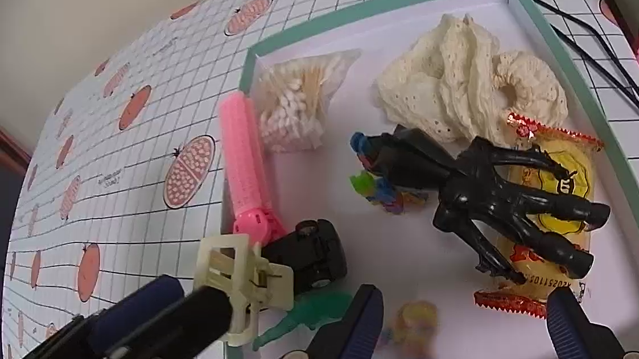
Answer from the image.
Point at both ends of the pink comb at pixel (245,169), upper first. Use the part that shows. (236,91) and (260,245)
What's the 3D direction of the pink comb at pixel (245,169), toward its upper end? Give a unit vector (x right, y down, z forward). x=-0.24, y=-0.90, z=0.35
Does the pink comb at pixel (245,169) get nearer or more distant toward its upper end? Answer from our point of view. More distant.
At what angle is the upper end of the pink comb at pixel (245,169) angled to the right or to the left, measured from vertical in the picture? 9° left.
